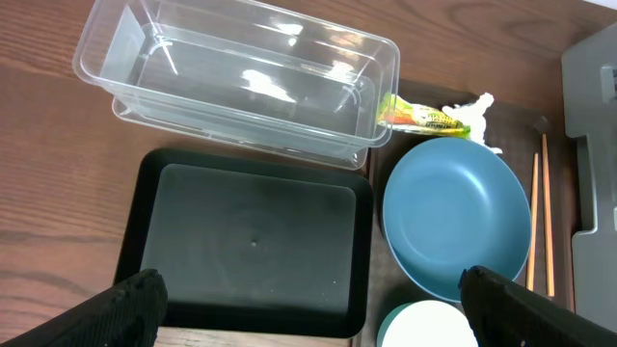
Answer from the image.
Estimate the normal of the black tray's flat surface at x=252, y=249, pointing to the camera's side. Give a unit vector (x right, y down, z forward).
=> x=0.16, y=-0.22, z=-0.96
